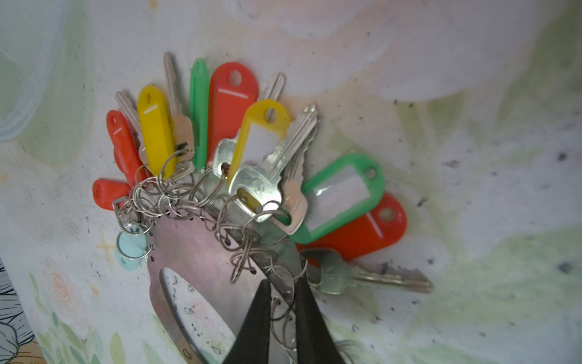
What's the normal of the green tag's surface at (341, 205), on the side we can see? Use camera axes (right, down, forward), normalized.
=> [-0.47, 0.06, -0.88]
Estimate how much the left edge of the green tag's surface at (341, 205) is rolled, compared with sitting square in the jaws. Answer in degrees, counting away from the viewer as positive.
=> 31
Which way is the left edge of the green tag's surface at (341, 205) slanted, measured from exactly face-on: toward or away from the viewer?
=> Away from the viewer.
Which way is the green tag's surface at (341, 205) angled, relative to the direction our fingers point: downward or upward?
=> Upward.
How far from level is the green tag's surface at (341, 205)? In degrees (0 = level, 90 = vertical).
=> 13 degrees.
